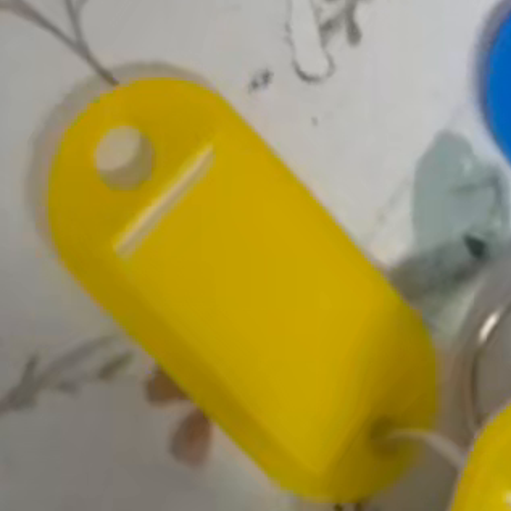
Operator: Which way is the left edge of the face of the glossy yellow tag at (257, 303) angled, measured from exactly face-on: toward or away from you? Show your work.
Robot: Normal (right, down, forward): x=0.22, y=0.16, z=-0.96
Result: Toward.
